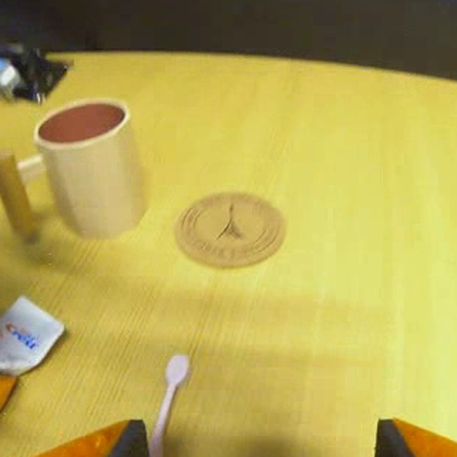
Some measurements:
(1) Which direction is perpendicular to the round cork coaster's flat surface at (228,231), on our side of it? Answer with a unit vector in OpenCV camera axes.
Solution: (-0.04, -0.70, -0.71)
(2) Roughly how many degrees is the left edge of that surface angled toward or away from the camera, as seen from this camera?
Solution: away by 3°
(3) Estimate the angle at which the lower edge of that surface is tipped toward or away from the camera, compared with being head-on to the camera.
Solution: toward by 44°
